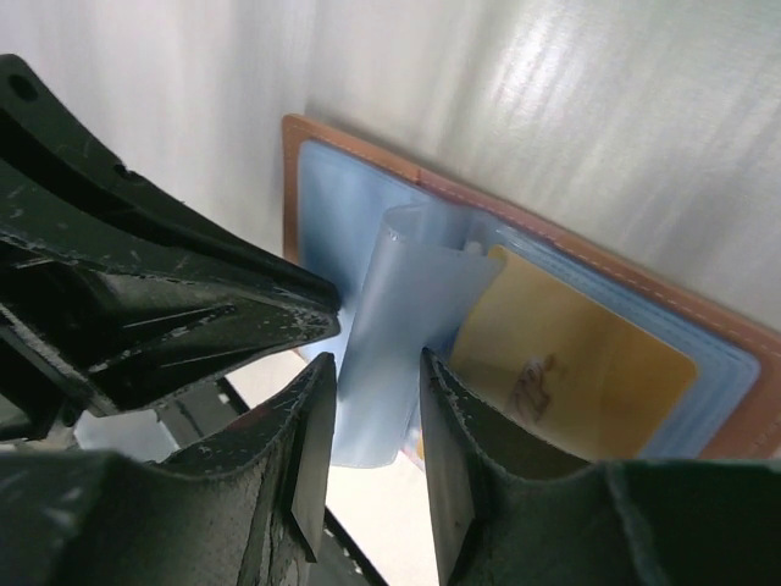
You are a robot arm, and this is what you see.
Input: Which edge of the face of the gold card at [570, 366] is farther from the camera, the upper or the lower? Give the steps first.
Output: Normal (right, down, forward): [-0.67, 0.21, -0.71]
Result: The lower edge.
